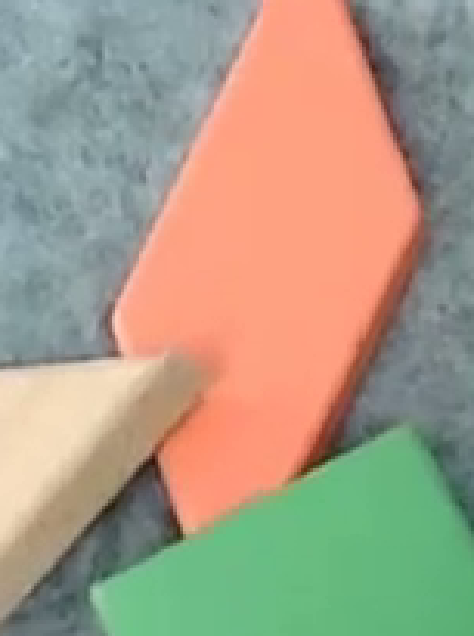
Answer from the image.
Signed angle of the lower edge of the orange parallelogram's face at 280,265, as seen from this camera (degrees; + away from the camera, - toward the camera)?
-32
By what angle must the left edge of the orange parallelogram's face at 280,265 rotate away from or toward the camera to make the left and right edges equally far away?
turn it toward the camera by 11°
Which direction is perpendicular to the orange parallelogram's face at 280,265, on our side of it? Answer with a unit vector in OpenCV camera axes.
(-0.20, -0.49, -0.85)
